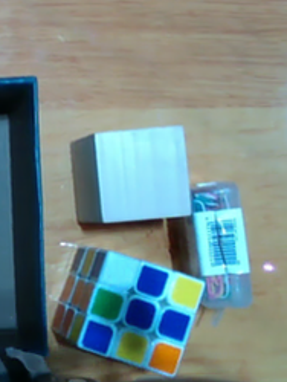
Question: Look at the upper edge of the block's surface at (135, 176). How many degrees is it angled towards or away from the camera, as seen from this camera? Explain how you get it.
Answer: Normal (right, down, forward): [0.34, -0.03, -0.94]
Result: 3° away from the camera.

